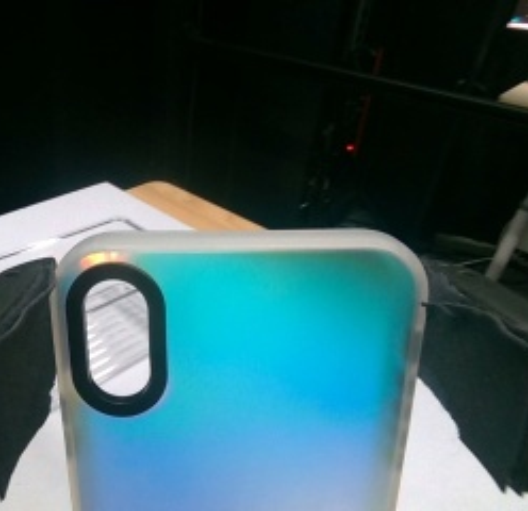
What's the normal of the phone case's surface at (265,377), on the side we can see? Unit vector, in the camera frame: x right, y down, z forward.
(0.15, 0.26, -0.95)

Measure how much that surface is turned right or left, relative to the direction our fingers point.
0°

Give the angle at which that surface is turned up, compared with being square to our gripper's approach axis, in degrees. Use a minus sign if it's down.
3

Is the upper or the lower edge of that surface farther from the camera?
the lower edge

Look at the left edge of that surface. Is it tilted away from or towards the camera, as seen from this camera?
towards the camera

